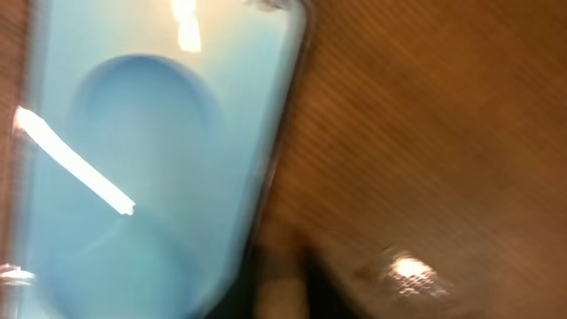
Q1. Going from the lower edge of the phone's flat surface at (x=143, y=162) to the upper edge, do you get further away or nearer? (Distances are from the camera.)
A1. nearer

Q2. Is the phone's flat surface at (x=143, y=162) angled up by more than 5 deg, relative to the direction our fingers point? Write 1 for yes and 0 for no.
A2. 1

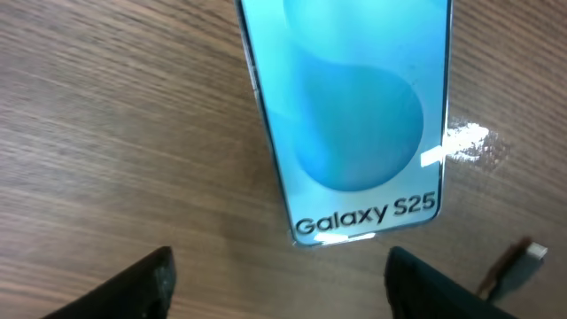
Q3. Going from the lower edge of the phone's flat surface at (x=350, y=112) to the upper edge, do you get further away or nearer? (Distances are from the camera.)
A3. nearer

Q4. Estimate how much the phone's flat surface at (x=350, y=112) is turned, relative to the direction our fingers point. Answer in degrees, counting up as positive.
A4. 1

